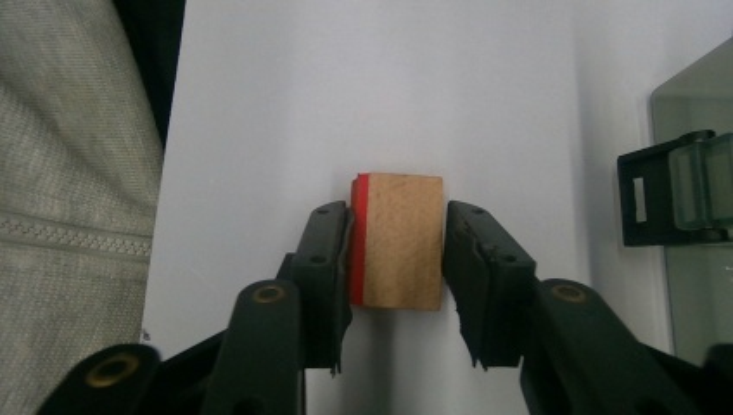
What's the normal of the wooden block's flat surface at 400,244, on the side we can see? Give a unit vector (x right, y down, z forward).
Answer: (0.02, -0.15, -0.99)
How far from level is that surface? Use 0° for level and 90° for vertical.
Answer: 2 degrees.
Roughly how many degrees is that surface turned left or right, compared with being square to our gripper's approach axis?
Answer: 0 degrees.
